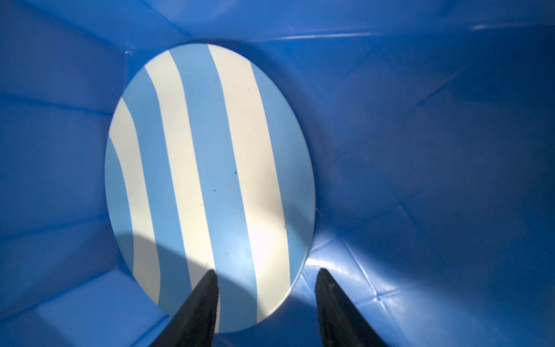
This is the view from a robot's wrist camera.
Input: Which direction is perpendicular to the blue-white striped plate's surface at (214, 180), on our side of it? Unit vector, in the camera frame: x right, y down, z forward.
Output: [-0.34, 0.08, -0.94]
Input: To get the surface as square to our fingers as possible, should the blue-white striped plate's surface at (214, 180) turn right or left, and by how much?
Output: Turn it right by 25°
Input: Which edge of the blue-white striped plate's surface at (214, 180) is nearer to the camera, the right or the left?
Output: Right
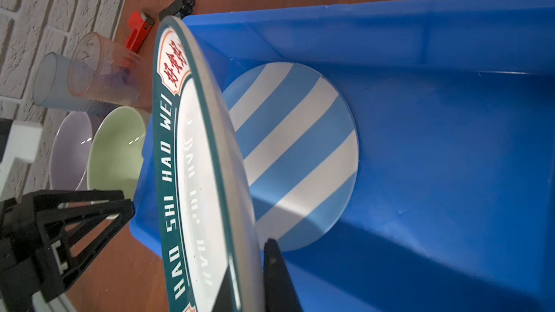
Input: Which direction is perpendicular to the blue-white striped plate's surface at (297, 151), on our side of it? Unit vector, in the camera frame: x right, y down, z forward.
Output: [-0.44, -0.06, -0.90]
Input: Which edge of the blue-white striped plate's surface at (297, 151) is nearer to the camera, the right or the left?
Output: Right
